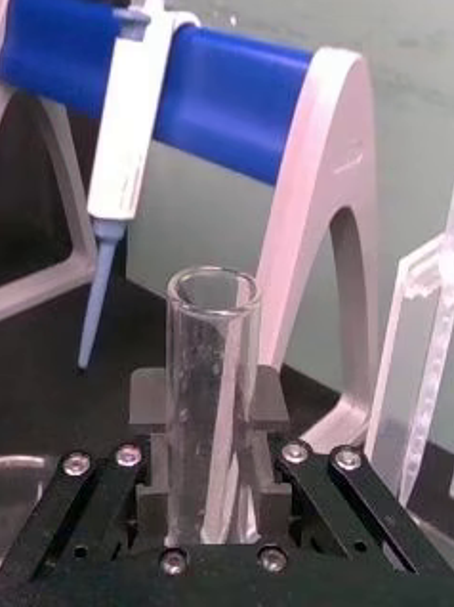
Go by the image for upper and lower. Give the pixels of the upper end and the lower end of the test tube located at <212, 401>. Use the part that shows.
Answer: <221, 268> and <201, 548>
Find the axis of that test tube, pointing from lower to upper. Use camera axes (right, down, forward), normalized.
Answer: [0.08, -0.93, -0.35]
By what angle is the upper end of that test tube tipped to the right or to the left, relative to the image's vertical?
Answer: 4° to the right.
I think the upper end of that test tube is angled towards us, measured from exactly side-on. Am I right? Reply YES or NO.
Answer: YES
